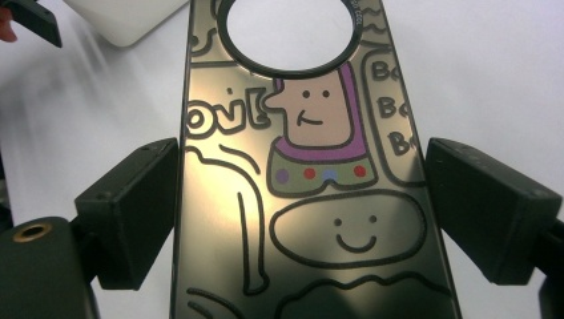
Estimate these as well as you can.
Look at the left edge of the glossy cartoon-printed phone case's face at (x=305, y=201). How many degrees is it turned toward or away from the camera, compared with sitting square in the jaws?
0°.

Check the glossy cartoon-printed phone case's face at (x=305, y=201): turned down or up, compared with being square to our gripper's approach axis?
Up.

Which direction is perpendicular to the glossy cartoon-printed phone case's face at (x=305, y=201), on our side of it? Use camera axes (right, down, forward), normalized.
[0.01, -0.26, -0.97]

